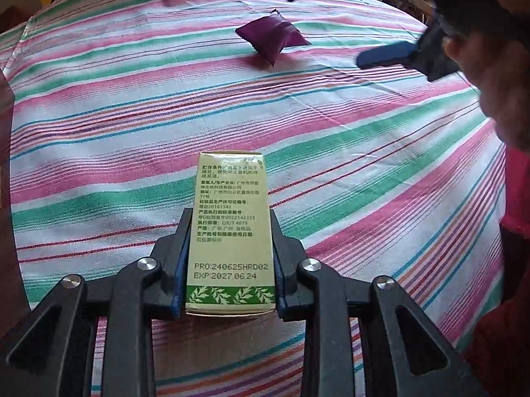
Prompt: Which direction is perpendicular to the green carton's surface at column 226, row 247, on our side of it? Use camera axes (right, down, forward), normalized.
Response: [0.08, -0.54, -0.84]

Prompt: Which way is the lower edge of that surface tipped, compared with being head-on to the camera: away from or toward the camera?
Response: toward the camera

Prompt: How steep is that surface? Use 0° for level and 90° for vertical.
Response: 7°

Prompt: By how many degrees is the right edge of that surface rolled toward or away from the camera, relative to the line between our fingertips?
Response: 2° toward the camera

